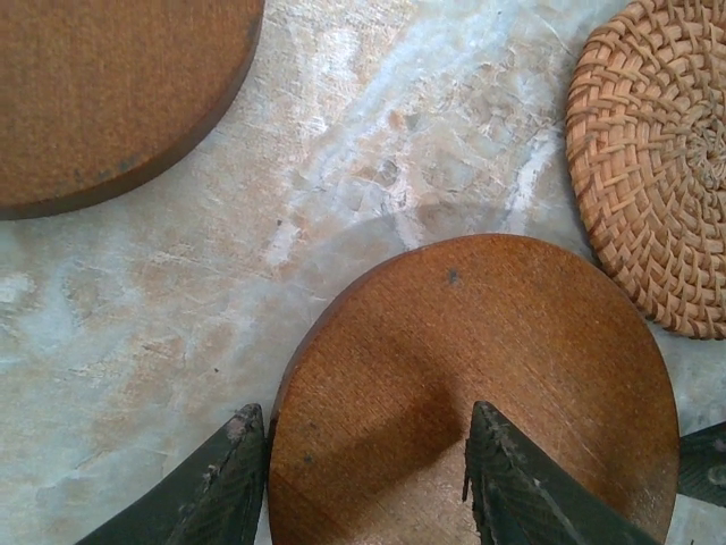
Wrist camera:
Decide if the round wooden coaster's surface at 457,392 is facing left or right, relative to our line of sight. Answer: right
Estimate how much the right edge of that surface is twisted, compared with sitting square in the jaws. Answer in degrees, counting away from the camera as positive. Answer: 18
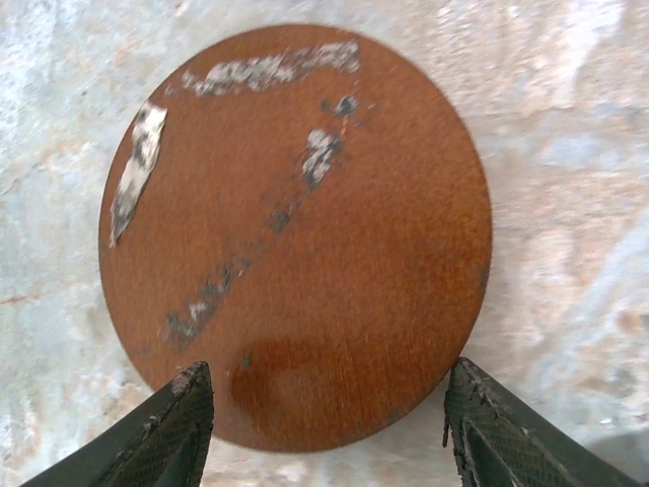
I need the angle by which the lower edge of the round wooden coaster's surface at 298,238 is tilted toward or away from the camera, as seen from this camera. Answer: 3 deg toward the camera
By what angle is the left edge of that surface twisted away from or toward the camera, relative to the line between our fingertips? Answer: 16 deg away from the camera
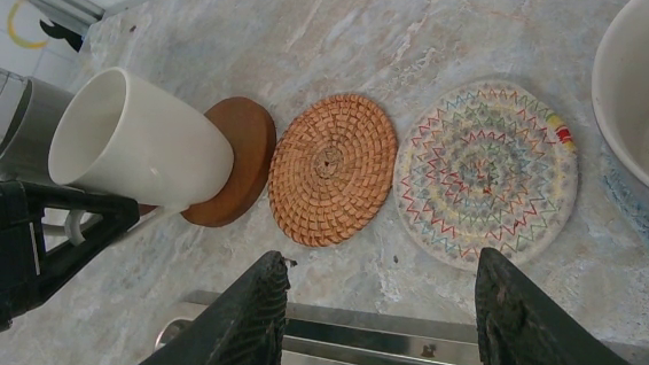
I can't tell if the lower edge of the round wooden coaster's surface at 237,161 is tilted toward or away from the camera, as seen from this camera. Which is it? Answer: toward the camera
